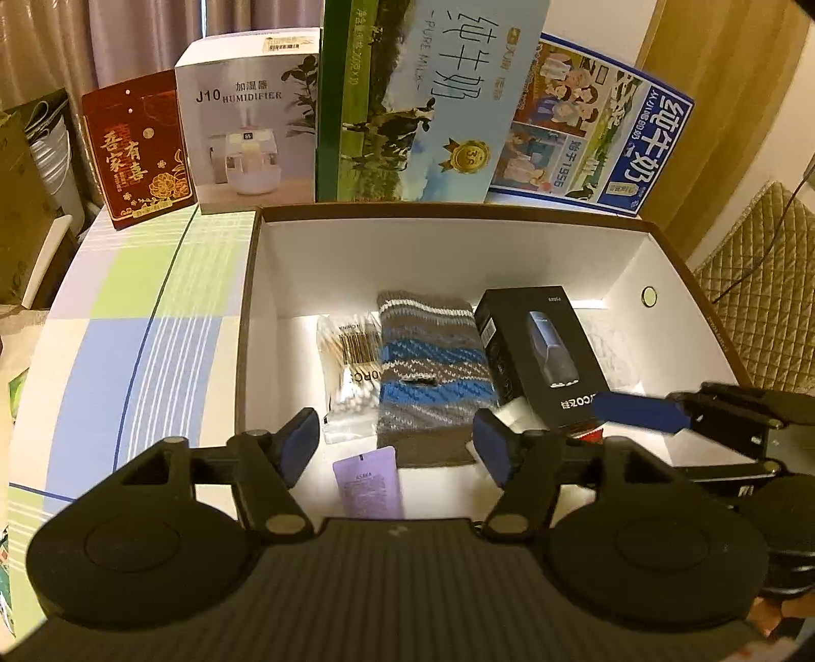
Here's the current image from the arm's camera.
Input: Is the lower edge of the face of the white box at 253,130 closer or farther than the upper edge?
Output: Farther.
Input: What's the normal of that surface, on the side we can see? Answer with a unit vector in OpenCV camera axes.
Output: x=0.19, y=0.83, z=-0.53
